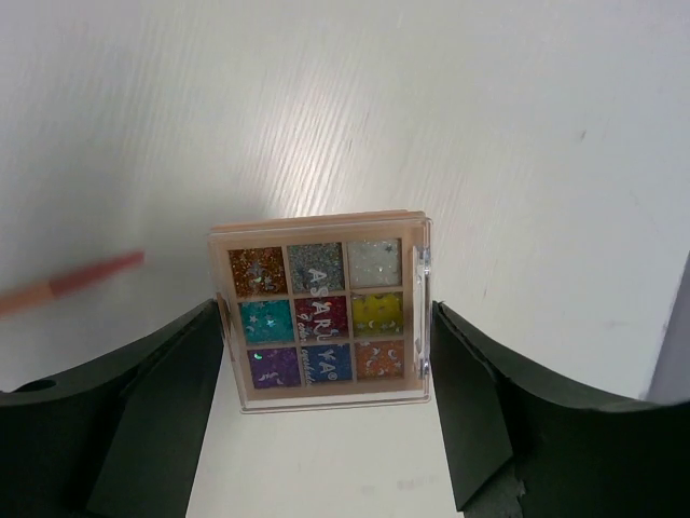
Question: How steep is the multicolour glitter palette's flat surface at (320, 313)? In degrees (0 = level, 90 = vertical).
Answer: 18°

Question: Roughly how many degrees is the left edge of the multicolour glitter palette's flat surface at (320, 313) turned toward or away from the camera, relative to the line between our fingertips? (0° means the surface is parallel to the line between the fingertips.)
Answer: 2° toward the camera

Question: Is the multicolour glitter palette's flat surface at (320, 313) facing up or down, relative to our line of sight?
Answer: down

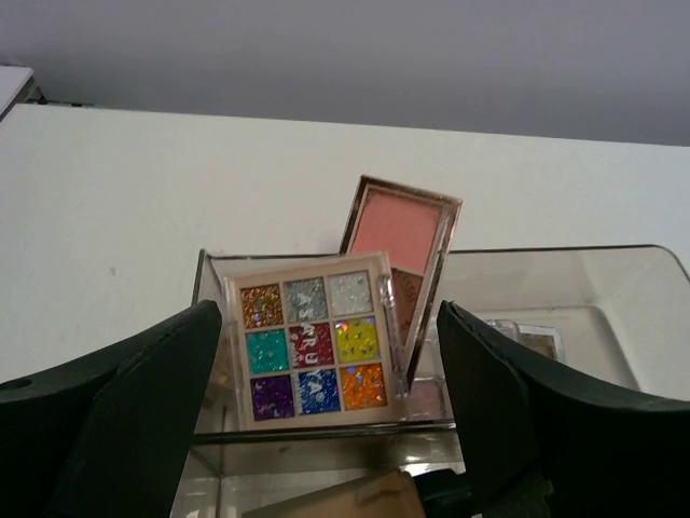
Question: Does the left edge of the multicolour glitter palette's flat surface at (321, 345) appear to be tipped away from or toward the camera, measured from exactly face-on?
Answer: away from the camera

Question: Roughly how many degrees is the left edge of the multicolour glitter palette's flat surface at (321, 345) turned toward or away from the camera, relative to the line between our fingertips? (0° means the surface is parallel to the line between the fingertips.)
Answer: 5° away from the camera

